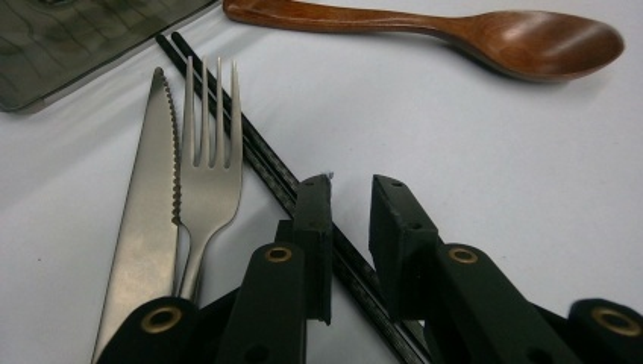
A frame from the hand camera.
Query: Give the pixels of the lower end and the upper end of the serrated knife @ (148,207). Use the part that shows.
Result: (124,359) and (170,71)
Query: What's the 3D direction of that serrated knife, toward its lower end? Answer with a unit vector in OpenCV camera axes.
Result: x=0.06, y=0.92, z=-0.40
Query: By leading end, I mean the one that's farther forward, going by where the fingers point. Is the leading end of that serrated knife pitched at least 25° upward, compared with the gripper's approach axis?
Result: yes
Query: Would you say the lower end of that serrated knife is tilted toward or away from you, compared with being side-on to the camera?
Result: toward
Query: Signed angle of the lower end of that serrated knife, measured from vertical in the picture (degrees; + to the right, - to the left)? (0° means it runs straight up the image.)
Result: -9
